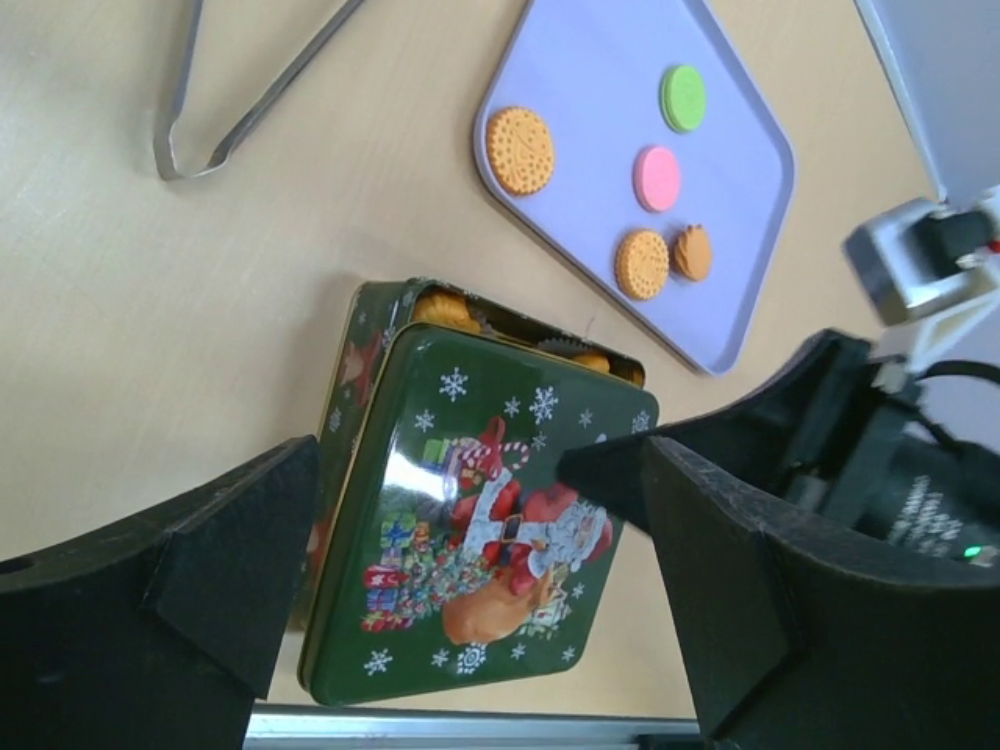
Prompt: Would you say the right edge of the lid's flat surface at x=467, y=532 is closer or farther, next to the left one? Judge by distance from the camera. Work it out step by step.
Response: Normal (right, down, forward): x=0.61, y=0.18, z=-0.78
Result: farther

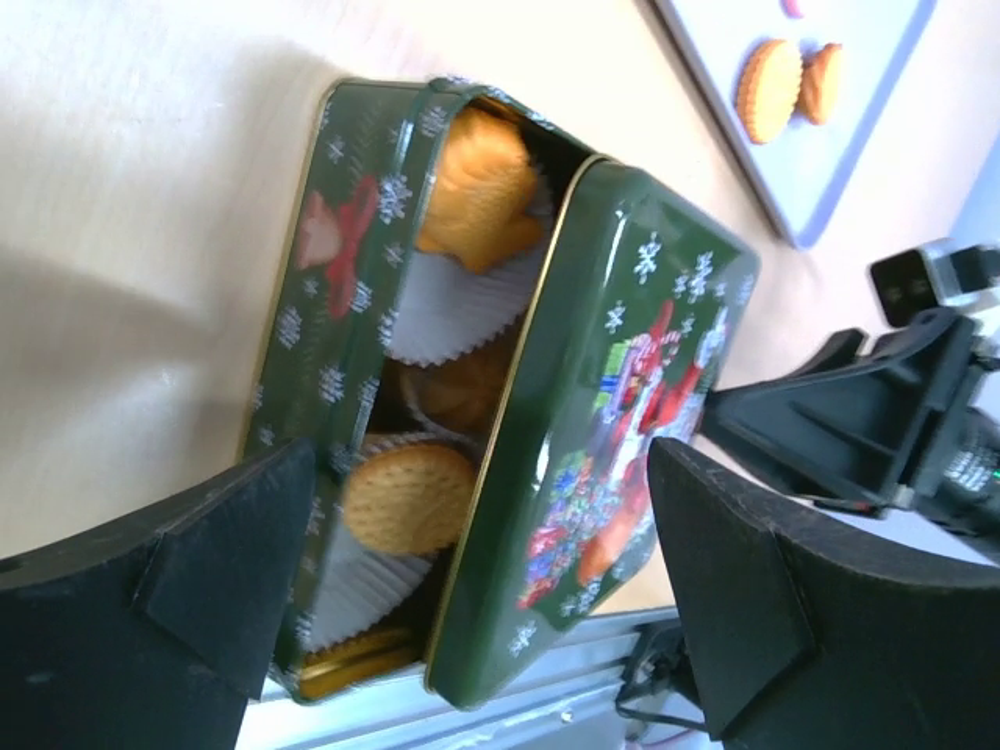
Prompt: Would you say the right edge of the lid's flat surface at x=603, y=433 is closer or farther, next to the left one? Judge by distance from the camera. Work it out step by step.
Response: Normal (right, down, forward): x=0.75, y=0.35, z=-0.56
Result: farther

